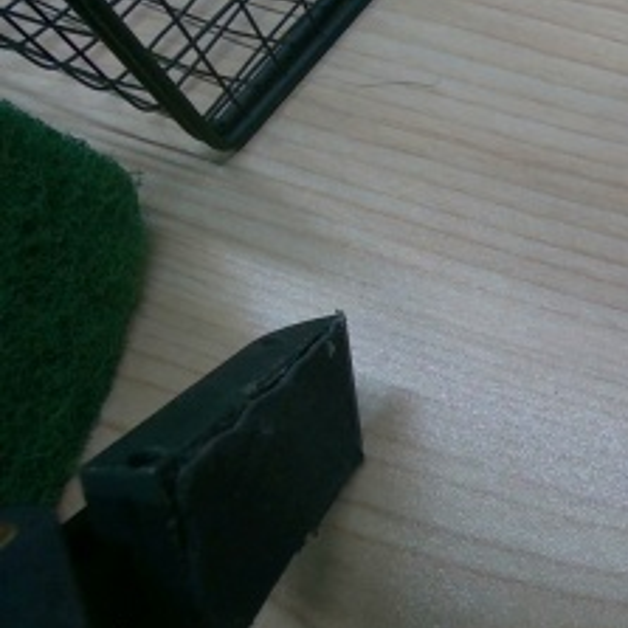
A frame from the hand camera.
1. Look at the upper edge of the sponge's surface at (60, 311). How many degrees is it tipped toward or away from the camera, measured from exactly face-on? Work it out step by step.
Normal (right, down, forward): [0.93, 0.01, -0.37]
Result: toward the camera by 1 deg
